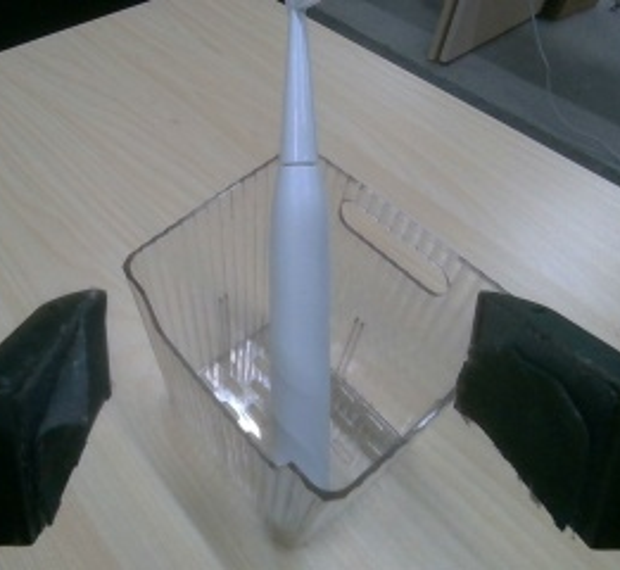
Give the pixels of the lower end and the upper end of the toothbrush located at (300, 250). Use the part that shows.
(302, 487) and (298, 0)
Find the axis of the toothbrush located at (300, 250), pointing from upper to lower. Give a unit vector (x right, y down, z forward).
x=0.01, y=1.00, z=0.07
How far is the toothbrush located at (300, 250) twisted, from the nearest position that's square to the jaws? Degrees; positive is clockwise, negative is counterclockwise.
-1
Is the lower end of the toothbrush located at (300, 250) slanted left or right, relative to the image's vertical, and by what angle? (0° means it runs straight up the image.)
1° right
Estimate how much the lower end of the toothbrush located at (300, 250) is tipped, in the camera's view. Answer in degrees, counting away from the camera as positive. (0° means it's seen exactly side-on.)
1
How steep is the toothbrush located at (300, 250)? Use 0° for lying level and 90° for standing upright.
40°
